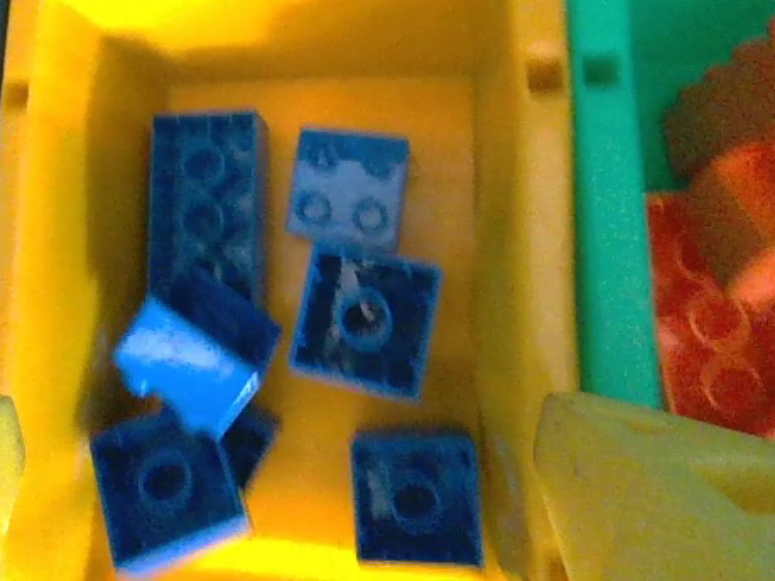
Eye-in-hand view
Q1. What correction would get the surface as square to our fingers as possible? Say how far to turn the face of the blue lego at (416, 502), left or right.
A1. Turn it 17 degrees right

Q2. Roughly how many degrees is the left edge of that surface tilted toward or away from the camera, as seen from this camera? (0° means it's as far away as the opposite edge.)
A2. 2 degrees away from the camera

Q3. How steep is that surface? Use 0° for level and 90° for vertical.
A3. 3 degrees

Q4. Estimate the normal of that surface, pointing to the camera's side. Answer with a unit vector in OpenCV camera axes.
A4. (-0.06, -0.06, -1.00)

